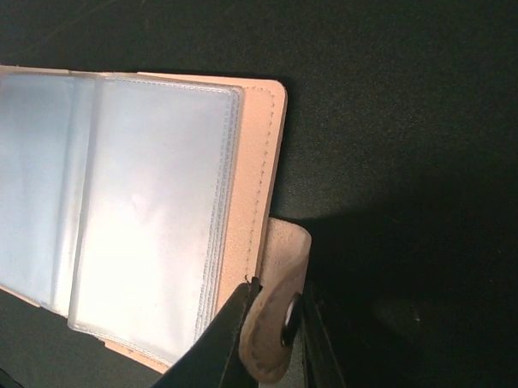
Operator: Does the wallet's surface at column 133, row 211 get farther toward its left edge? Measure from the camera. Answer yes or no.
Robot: yes
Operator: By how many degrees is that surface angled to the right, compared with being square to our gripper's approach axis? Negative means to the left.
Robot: -26
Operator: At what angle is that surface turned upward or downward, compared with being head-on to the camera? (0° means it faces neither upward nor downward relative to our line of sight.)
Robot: 6° downward
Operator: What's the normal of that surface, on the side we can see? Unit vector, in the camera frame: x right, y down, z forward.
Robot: [-0.45, 0.03, -0.89]
